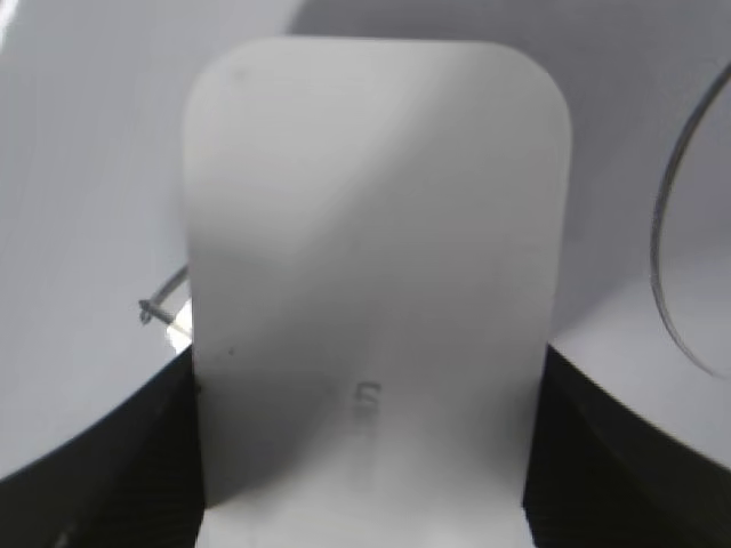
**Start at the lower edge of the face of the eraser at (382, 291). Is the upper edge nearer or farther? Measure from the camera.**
Nearer

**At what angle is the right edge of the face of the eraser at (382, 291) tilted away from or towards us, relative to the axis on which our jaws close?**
2° towards

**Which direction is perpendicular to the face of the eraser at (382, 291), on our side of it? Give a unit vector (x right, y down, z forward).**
[-0.02, 0.25, -0.97]

